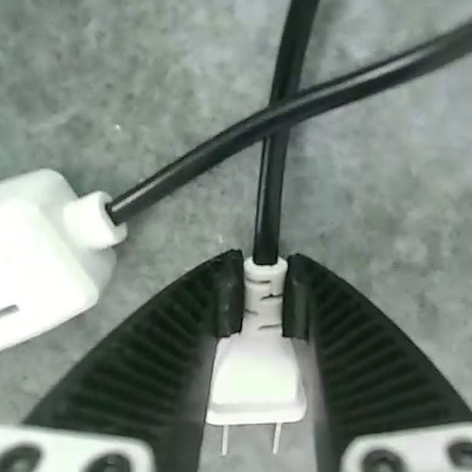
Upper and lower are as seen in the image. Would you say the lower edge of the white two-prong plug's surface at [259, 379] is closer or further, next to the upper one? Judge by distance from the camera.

further

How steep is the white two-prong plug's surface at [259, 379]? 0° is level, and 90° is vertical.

19 deg

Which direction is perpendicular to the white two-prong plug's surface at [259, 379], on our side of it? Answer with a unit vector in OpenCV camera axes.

(-0.03, 0.24, -0.97)

